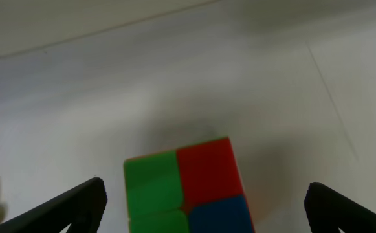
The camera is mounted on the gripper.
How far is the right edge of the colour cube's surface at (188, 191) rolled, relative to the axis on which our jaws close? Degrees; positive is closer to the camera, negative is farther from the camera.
3

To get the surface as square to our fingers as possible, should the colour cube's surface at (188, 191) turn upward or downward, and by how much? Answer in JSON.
{"turn": "down", "degrees": 45}

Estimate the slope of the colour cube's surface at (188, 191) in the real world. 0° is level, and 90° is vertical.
1 deg

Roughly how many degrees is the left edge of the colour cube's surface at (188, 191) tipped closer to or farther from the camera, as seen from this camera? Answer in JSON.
{"direction": "farther", "degrees": 8}

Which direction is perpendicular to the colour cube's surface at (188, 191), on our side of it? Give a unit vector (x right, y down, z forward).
x=-0.14, y=-0.30, z=-0.94

